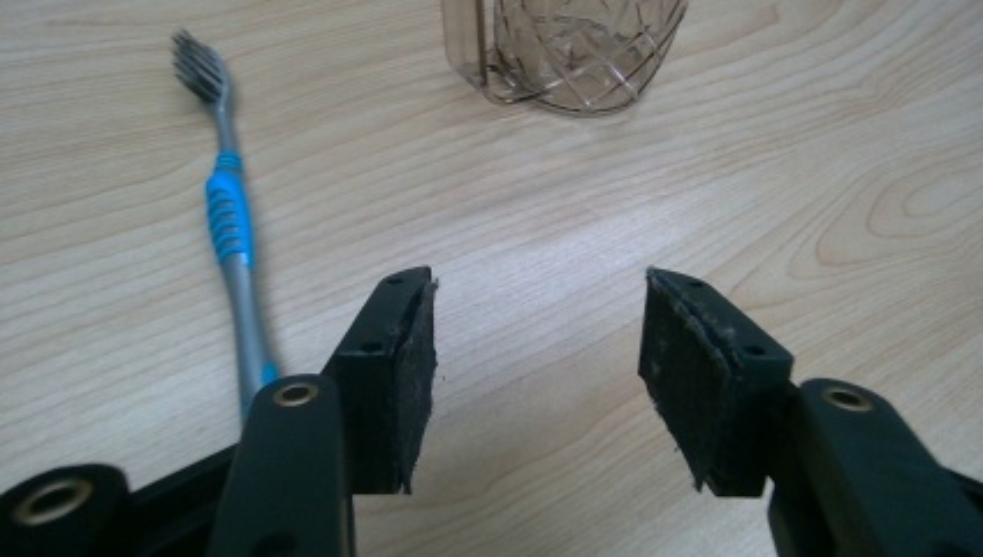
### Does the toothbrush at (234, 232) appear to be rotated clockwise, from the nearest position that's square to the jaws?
no

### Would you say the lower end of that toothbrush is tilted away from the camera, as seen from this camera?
no

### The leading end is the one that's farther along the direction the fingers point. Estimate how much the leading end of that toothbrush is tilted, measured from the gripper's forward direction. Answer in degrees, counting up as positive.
42

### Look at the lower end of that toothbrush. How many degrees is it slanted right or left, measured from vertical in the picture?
right by 7 degrees

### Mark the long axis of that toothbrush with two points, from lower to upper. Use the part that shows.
(258, 415) and (210, 32)

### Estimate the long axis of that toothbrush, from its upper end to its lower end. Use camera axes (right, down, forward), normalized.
(0.34, 0.81, -0.48)

